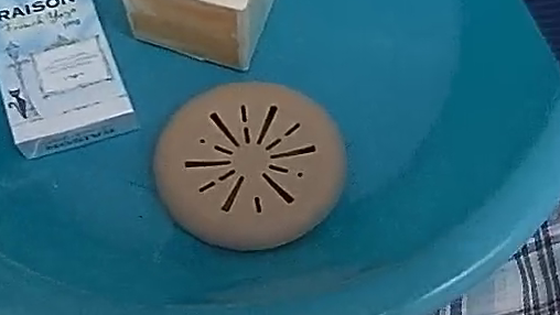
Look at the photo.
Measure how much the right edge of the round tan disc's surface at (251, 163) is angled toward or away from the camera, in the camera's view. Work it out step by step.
Normal (right, down, forward): (0.05, -0.30, -0.95)
Result: Away by 1 deg.
